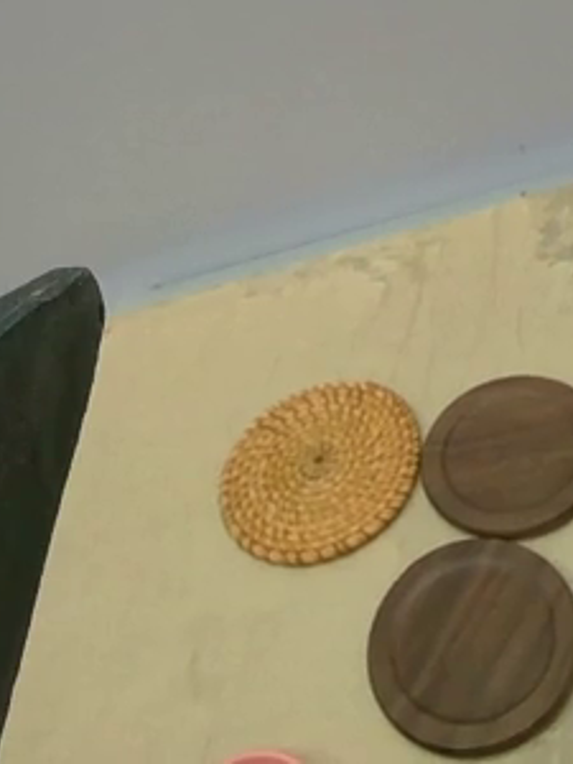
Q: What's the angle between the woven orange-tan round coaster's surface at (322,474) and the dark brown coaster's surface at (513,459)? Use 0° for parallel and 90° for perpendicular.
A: 1 deg
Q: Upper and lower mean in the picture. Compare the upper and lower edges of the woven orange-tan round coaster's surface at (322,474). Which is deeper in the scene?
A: upper
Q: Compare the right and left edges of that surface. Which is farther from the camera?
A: left
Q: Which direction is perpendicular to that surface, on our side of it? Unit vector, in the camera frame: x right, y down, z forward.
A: x=-0.37, y=-0.64, z=-0.67
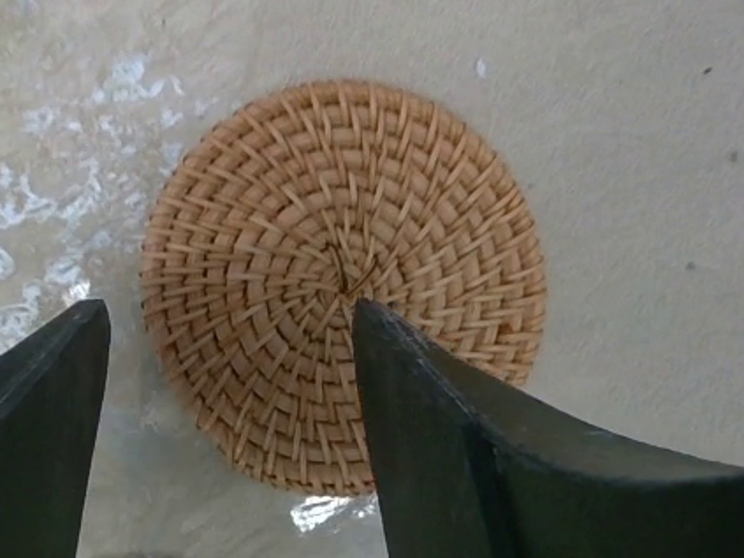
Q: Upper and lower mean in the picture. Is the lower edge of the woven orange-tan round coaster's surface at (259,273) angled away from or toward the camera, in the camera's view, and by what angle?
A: away by 3 deg
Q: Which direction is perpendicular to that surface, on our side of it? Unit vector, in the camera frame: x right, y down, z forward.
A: x=0.23, y=0.06, z=-0.97
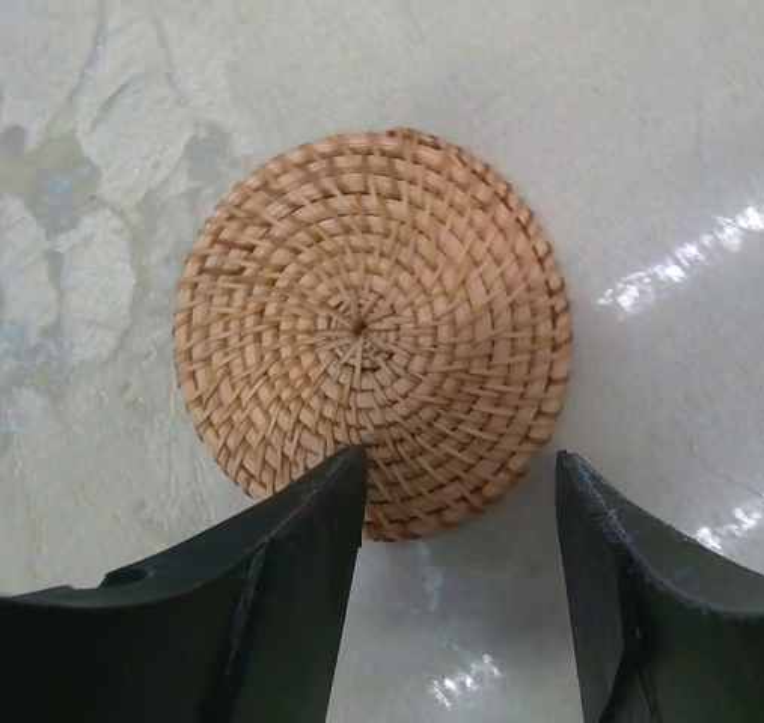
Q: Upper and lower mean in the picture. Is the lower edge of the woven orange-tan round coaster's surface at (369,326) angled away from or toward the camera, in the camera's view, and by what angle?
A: away by 1 deg
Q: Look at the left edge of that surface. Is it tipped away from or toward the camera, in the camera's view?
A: away
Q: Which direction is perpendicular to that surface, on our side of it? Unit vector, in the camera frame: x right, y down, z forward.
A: x=-0.31, y=0.07, z=-0.95
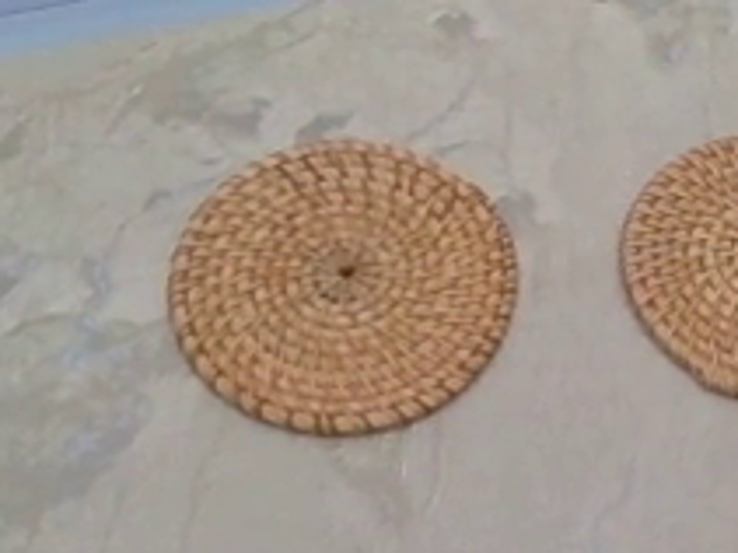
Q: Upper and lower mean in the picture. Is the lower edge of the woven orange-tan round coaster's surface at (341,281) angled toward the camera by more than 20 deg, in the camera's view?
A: yes
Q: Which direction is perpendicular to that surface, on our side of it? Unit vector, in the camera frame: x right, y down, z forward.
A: x=-0.10, y=-0.59, z=-0.80
